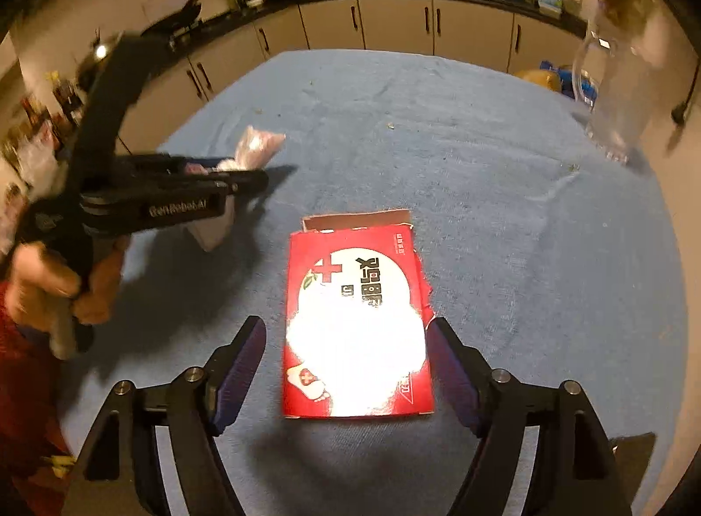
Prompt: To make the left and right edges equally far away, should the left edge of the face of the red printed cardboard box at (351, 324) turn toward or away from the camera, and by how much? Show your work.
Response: Normal (right, down, forward): (-0.12, -0.42, -0.90)
Result: Turn it toward the camera by 7 degrees.

